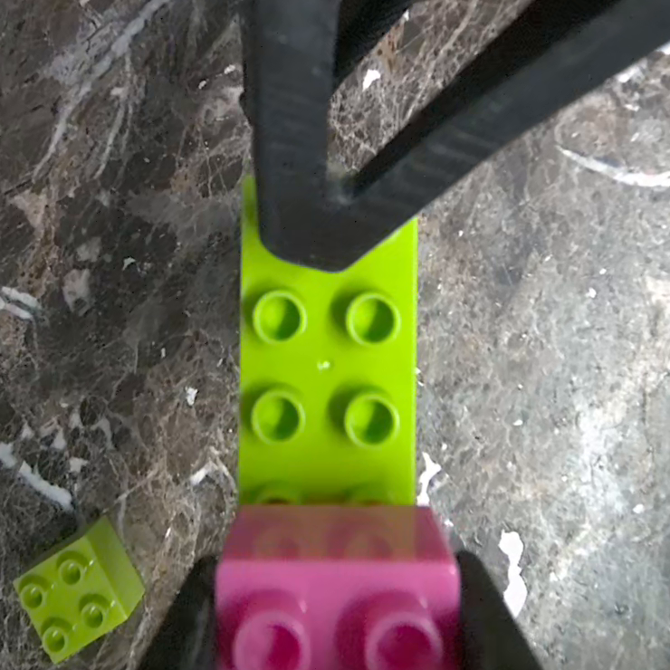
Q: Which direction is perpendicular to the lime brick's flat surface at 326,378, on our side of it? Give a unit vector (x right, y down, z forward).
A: x=0.02, y=0.05, z=-1.00
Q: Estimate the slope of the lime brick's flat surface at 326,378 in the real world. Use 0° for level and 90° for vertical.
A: 5°
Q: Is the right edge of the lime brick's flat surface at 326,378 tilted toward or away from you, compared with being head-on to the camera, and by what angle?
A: 0°
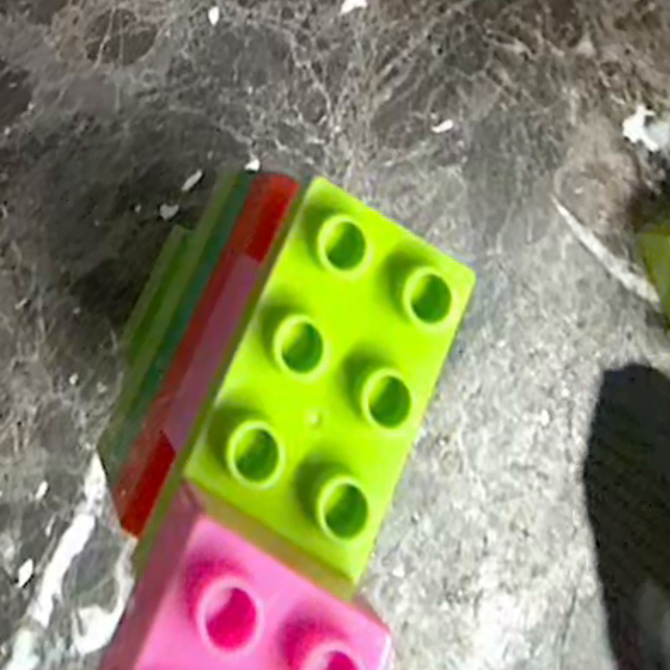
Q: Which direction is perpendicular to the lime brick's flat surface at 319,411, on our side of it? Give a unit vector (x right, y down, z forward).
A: x=0.26, y=0.09, z=-0.96
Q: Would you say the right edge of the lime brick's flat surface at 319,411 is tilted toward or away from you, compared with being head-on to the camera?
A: Away
